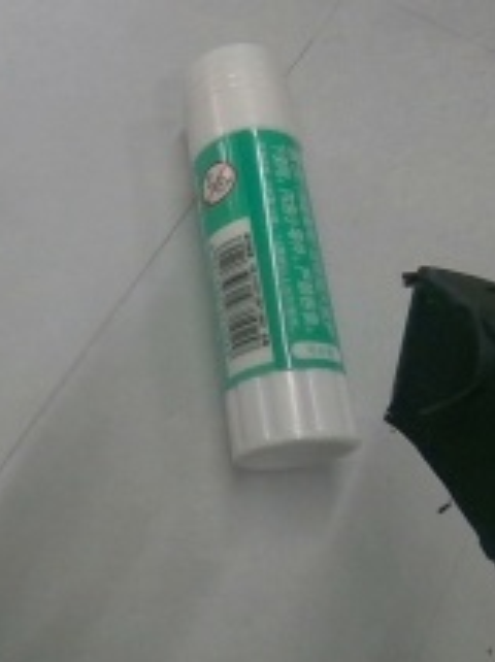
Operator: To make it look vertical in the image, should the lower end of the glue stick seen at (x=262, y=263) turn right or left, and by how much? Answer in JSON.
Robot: {"turn": "left", "degrees": 11}
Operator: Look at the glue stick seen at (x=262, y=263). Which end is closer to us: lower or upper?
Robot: Lower.
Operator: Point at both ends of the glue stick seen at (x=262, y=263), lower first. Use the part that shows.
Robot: (x=300, y=465) and (x=220, y=48)
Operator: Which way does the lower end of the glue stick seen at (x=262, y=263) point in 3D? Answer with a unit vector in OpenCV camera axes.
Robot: x=0.16, y=0.92, z=-0.35
